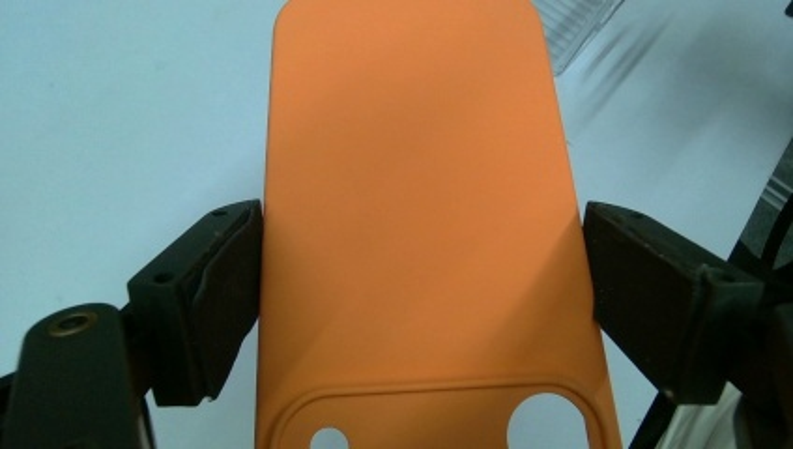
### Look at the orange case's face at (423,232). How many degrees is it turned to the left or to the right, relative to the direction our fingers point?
0 degrees

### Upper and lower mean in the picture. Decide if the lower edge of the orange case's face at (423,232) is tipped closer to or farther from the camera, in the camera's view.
closer to the camera

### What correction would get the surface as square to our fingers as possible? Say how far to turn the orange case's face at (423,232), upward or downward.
turn it downward by 31 degrees

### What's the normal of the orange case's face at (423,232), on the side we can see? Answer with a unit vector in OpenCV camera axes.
(0.00, -0.24, -0.97)

